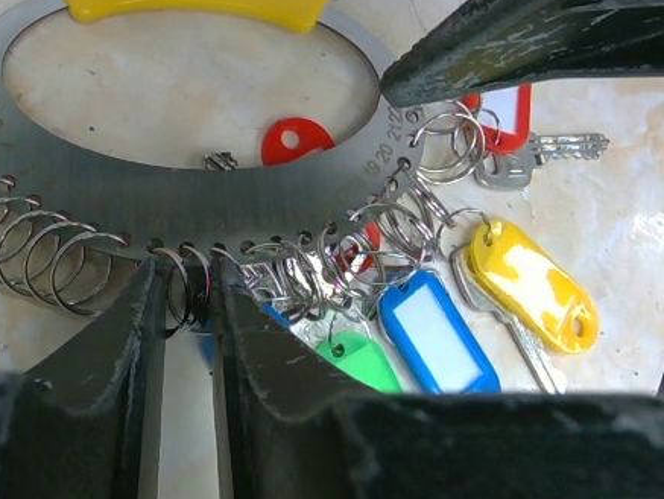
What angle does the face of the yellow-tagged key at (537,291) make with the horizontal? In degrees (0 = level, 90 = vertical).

2°

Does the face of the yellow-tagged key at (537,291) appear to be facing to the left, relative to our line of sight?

No

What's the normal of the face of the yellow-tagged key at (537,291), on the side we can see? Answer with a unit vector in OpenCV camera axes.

[0.44, -0.11, -0.89]

